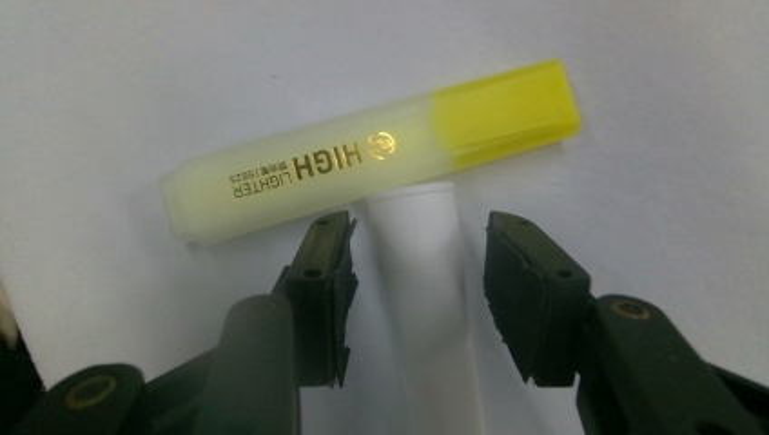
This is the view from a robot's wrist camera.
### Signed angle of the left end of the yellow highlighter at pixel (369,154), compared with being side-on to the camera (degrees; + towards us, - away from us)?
4

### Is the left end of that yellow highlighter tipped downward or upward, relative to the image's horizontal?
Down

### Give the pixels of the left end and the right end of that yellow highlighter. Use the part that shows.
(167,216) and (574,93)

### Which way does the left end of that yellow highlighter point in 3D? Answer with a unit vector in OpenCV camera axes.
(-0.95, 0.30, -0.05)

